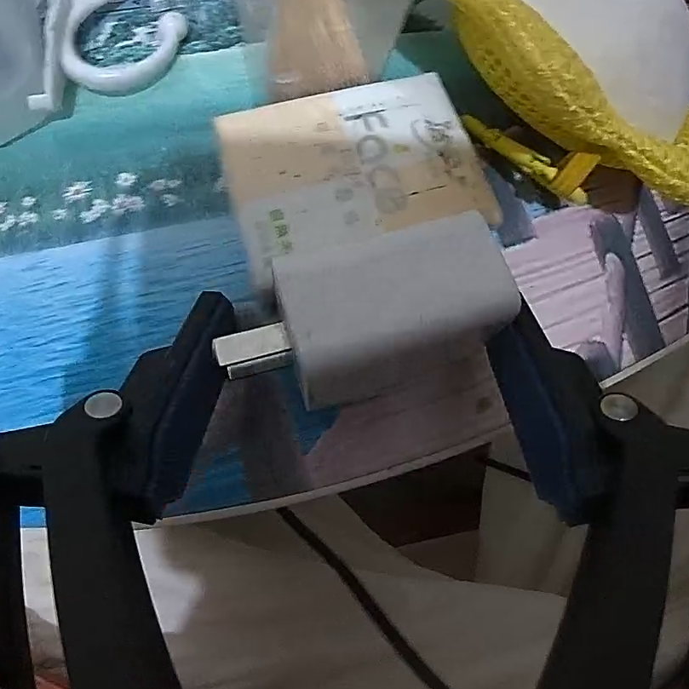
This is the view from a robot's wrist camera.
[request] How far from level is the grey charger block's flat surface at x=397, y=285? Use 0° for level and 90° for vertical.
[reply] 5 degrees
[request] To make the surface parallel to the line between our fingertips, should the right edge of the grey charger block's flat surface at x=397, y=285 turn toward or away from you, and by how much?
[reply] turn it 4 degrees toward me
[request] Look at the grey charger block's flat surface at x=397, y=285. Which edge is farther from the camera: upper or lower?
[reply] the upper edge
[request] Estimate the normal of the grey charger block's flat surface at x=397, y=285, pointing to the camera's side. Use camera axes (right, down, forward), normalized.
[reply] (0.06, -0.22, -0.97)
